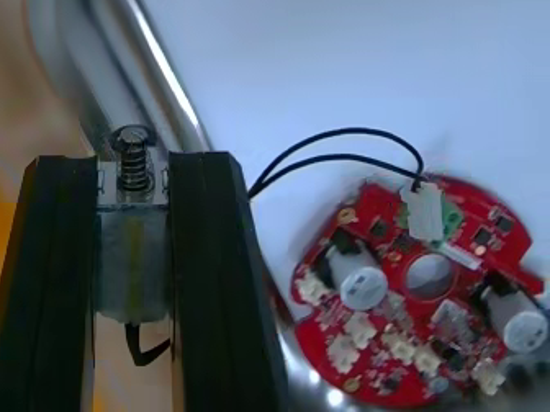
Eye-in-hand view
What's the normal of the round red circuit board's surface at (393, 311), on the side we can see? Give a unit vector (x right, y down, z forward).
x=0.29, y=0.53, z=-0.80
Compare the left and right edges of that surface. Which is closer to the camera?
left
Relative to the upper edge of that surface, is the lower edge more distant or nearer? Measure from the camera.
more distant
